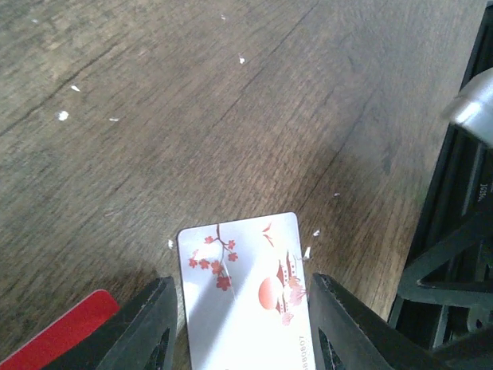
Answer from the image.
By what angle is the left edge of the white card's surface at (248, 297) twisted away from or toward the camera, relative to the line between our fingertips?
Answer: Toward by 34°
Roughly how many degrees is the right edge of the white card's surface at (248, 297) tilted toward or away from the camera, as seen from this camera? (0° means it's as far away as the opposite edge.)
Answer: Away by 36°
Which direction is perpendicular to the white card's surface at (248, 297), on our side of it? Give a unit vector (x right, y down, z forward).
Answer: x=0.57, y=-0.10, z=-0.81
